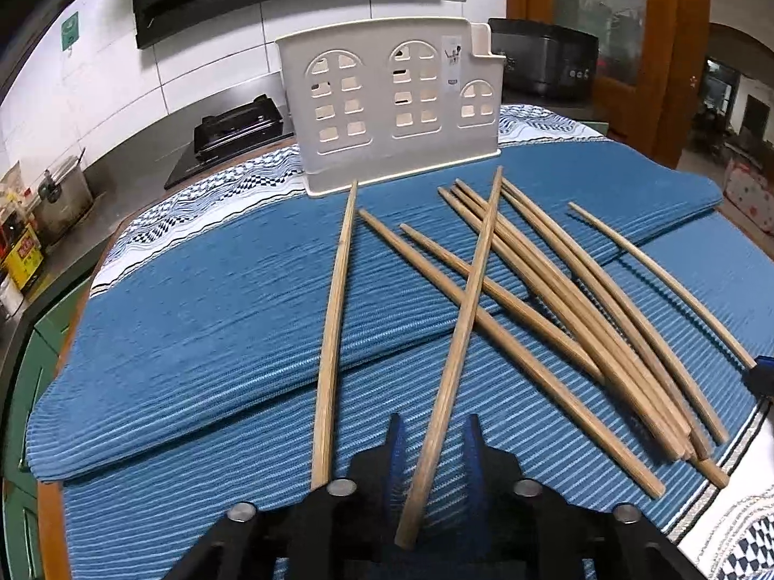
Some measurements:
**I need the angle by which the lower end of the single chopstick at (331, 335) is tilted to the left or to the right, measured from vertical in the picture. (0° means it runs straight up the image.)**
Left by 6 deg.

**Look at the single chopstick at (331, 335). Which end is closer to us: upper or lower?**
Lower.

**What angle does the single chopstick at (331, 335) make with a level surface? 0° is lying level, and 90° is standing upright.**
6 deg.

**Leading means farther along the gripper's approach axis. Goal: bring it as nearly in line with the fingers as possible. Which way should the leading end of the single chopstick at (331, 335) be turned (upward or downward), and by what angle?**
Turn it down by 45 deg.

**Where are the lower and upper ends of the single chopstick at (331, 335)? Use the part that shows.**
(323, 490) and (355, 182)

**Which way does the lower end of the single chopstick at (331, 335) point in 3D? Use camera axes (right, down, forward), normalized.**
[-0.02, 0.78, -0.62]

